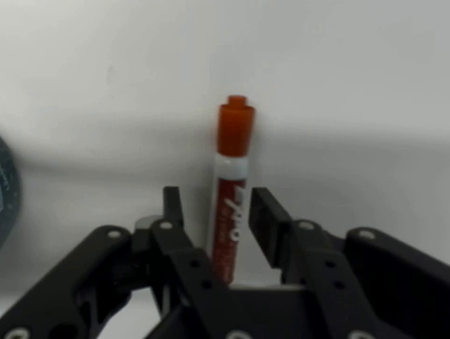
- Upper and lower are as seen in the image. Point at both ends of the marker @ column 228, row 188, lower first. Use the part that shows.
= column 218, row 282 and column 238, row 95
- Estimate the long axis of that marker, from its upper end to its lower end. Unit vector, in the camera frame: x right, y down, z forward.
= [-0.10, 0.96, 0.25]
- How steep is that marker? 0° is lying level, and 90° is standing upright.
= 5°
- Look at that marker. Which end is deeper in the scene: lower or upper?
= lower
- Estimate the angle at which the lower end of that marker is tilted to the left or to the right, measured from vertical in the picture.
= left by 6°
